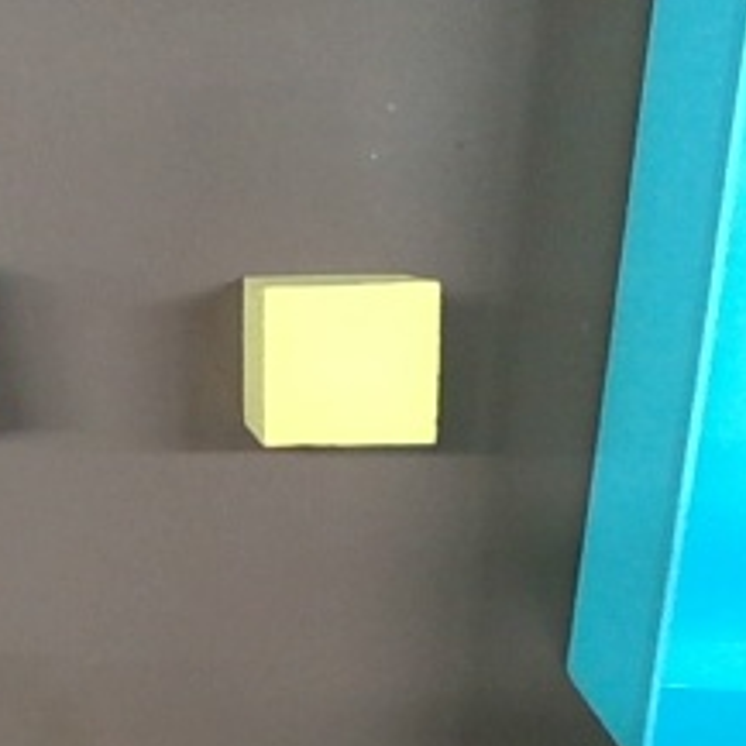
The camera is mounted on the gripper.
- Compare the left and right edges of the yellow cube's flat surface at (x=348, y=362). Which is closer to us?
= Left
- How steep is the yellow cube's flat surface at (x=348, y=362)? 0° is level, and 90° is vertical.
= 1 degree
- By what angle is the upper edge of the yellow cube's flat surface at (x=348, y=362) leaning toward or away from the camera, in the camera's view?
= Toward by 6 degrees
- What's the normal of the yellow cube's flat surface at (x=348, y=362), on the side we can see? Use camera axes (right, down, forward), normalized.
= [0.20, 0.11, -0.97]
